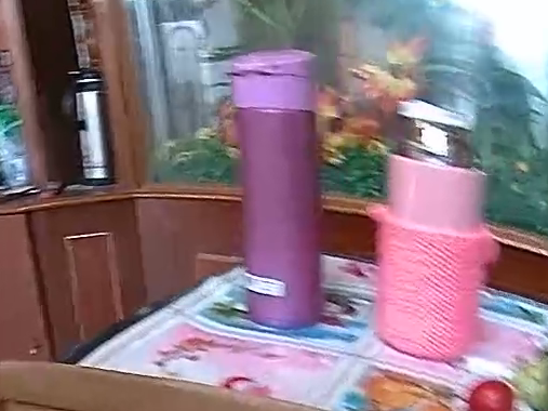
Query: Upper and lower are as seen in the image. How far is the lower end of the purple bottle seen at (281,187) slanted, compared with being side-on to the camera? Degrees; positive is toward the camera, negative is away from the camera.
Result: -7
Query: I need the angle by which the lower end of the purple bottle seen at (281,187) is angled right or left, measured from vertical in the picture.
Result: right by 4 degrees
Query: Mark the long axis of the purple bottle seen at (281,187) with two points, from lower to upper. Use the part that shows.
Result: (286,328) and (267,49)
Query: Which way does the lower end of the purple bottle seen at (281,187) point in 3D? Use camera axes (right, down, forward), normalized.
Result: [0.02, 0.99, 0.14]
